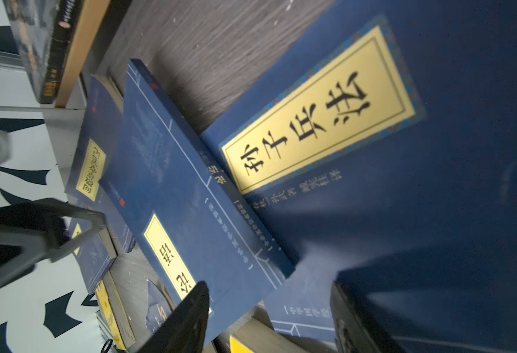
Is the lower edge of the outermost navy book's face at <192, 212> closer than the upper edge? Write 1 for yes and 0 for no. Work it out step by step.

Normal (right, down, forward): x=-0.62, y=0.18, z=-0.76
Result: 0

